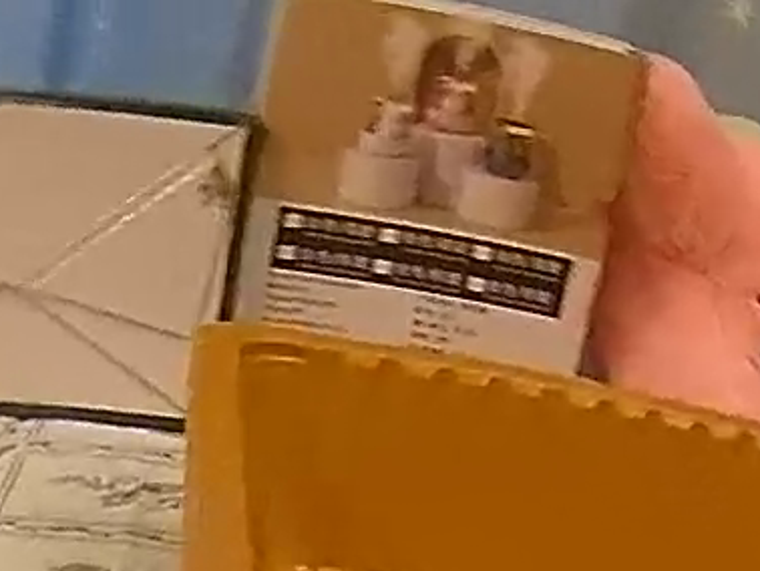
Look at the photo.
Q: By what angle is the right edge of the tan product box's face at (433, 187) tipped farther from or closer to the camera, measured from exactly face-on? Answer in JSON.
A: {"direction": "farther", "degrees": 7}
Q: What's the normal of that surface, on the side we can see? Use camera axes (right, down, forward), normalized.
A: [0.09, 0.14, -0.99]
